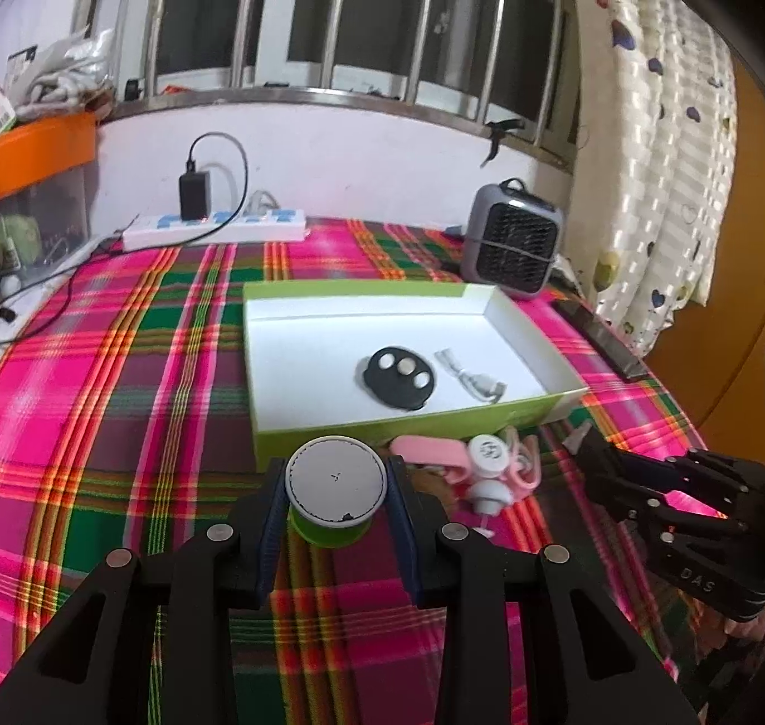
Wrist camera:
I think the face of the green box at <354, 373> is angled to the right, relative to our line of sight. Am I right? yes
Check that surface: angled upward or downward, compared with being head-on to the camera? upward
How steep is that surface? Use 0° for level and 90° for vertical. 1°
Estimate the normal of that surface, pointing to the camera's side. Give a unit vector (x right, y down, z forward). (0.20, -0.75, -0.63)
